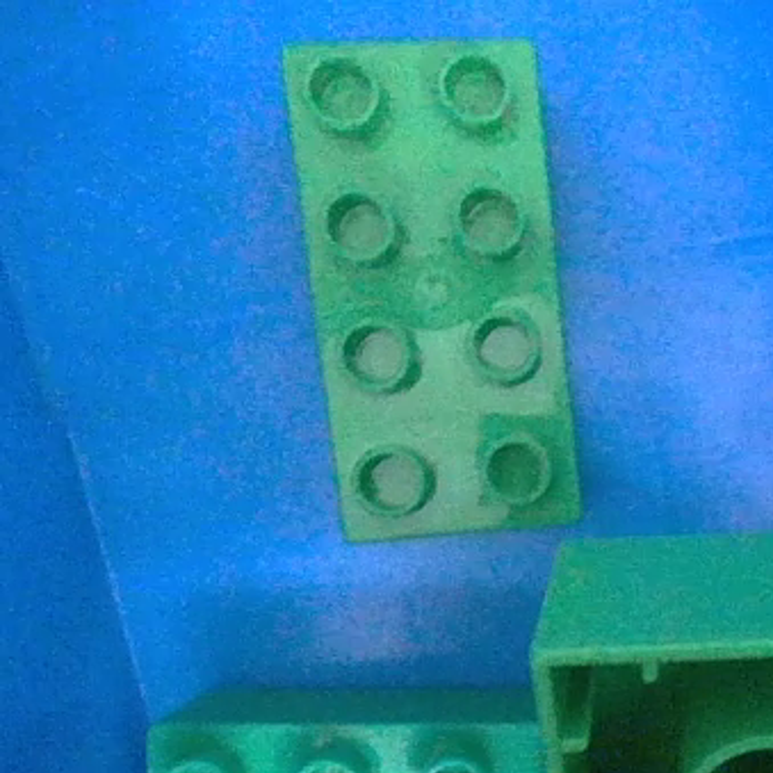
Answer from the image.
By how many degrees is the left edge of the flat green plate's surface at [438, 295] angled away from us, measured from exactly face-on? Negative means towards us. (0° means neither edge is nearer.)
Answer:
10
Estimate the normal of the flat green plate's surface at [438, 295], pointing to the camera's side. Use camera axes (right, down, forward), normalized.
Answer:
x=-0.23, y=-0.04, z=-0.97
